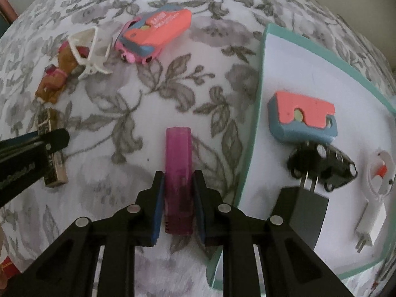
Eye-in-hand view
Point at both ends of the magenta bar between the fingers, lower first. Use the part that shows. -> (178, 234) and (178, 127)
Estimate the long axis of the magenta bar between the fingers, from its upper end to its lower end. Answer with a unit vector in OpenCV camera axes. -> x=0.03, y=0.98, z=-0.20
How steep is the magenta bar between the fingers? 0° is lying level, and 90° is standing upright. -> 0 degrees
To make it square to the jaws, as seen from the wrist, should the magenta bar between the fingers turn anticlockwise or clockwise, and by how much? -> 0 degrees
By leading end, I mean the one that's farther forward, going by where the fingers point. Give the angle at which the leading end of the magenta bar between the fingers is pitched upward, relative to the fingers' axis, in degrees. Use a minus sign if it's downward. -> 58
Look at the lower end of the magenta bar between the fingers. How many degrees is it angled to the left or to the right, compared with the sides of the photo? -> 0 degrees
